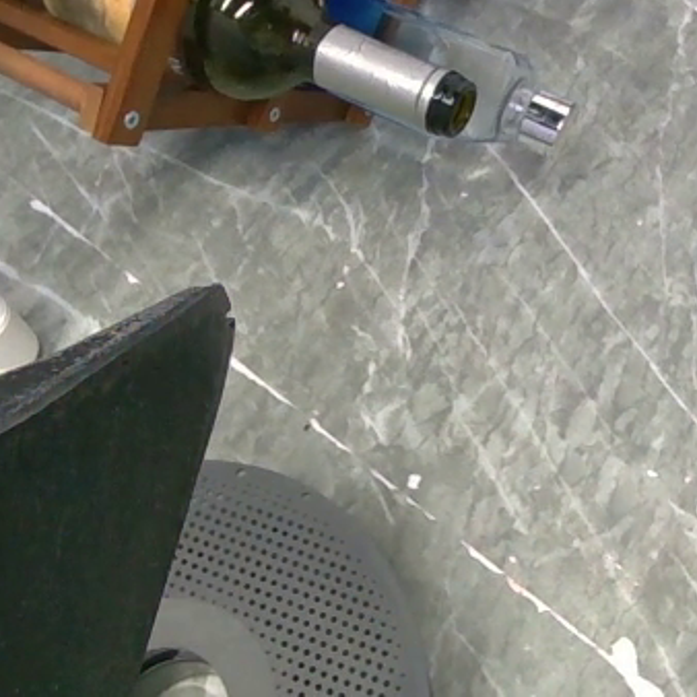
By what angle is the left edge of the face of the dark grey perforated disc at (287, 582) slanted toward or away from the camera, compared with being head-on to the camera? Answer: 11° away
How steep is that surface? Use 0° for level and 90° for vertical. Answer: 1°
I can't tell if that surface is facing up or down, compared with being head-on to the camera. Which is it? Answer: up
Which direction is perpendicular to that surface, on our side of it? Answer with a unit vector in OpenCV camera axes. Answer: (-0.12, -0.45, -0.88)
